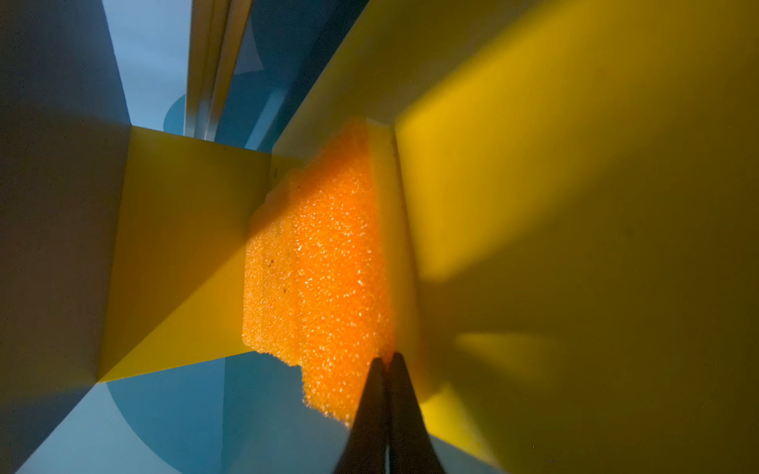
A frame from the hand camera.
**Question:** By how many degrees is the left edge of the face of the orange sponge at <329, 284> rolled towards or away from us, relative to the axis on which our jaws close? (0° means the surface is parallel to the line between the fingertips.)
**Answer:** Away by 53°.

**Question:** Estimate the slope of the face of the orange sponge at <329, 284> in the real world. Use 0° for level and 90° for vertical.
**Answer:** 3°.

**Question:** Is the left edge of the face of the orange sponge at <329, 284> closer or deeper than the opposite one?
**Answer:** Deeper.

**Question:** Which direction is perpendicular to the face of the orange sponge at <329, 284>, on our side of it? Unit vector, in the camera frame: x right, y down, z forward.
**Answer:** x=-0.80, y=-0.03, z=-0.60

